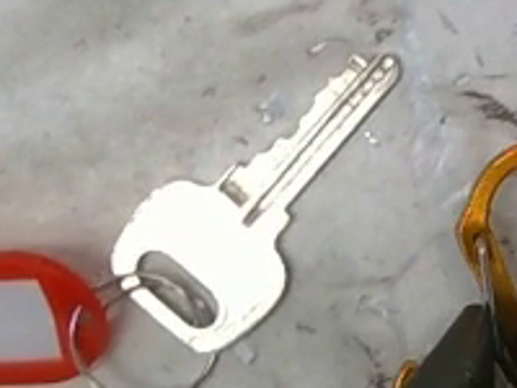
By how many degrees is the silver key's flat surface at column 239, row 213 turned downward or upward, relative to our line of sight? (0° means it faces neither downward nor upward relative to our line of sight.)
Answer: Downward by 2 degrees.
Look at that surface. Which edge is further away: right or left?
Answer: The left edge.
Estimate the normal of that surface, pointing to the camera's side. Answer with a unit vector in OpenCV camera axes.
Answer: x=-0.28, y=0.02, z=-0.96
